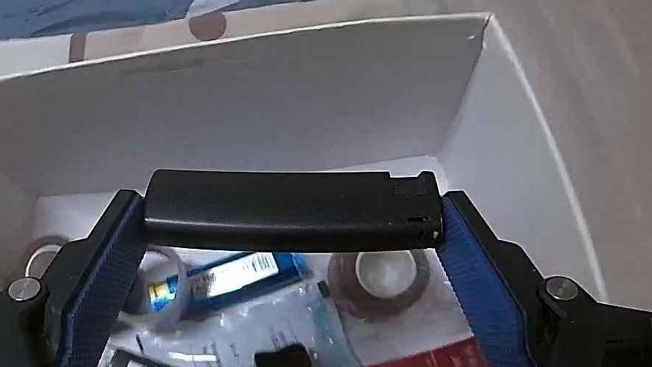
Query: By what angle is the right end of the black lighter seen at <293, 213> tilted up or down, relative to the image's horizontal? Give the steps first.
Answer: Ends: right <445, 210>; left <142, 204>
Result: 1 degree down
